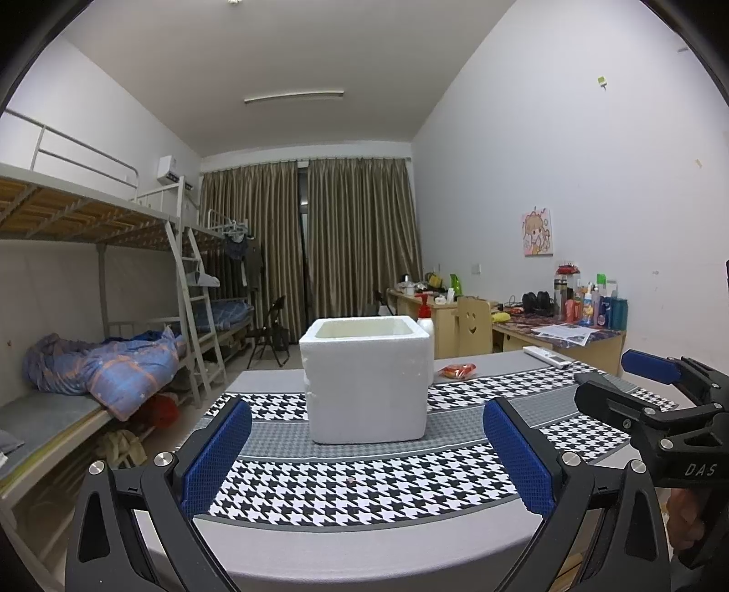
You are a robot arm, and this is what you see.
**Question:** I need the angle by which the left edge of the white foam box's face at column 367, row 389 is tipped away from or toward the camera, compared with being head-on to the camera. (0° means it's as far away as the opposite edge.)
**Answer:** 2 degrees toward the camera

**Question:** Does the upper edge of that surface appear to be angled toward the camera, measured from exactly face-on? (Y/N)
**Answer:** Y

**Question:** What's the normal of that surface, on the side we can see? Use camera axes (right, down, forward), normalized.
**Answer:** x=0.02, y=0.08, z=-1.00

